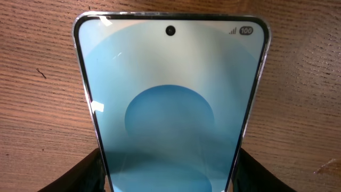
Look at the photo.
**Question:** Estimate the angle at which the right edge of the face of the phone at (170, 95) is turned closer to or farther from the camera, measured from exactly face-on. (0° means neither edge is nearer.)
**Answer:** 1° closer

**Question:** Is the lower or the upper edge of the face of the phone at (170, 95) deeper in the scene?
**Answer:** lower

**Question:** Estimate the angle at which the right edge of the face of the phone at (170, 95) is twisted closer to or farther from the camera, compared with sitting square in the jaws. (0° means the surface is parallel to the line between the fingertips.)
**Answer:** 0°

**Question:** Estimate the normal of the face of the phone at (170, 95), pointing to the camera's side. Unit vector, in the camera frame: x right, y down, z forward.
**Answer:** [-0.01, 0.43, -0.90]

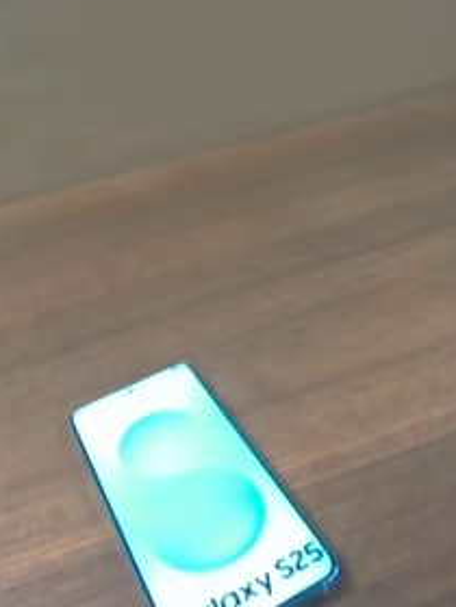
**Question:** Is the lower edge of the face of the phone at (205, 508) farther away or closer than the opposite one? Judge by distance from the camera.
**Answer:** closer

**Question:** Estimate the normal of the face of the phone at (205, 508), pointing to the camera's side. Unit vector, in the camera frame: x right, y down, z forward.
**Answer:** [-0.19, -0.79, -0.58]

